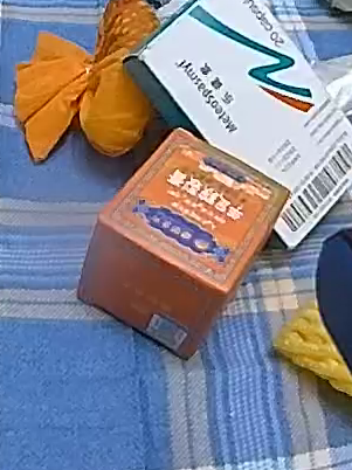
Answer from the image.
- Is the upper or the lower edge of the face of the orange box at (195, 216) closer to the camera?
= Lower.
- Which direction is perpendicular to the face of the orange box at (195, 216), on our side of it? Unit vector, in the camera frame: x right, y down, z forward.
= x=0.20, y=-0.55, z=-0.81
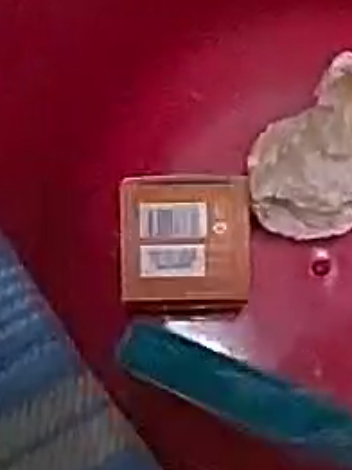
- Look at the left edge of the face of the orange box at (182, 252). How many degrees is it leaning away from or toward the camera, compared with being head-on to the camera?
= 5 deg toward.
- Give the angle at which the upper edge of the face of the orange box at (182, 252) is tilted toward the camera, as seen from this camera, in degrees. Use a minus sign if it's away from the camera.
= 8
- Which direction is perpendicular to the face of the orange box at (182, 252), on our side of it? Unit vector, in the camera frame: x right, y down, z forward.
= x=0.09, y=0.12, z=-0.99
